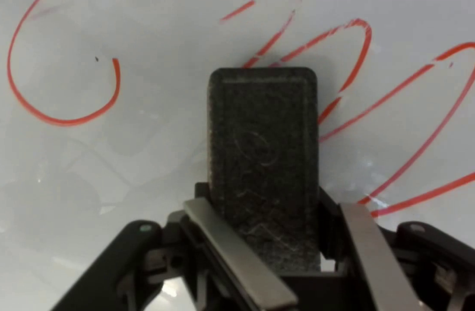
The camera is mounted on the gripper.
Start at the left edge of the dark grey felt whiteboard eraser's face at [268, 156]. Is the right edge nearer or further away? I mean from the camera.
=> further away
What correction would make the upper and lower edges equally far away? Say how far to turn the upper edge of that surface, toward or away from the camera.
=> 0 deg
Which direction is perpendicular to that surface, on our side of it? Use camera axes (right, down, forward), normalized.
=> [0.11, 0.00, -0.99]
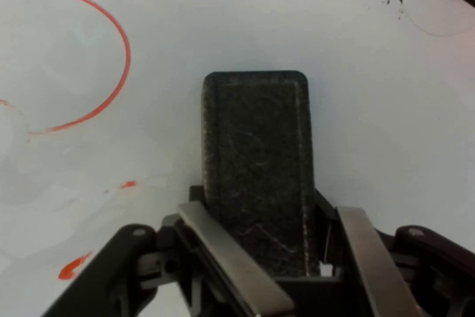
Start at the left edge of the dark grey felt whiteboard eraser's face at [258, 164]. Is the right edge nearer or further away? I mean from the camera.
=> further away
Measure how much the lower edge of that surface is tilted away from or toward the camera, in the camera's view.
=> toward by 7 deg
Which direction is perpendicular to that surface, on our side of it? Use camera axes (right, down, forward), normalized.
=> [0.17, -0.14, -0.98]
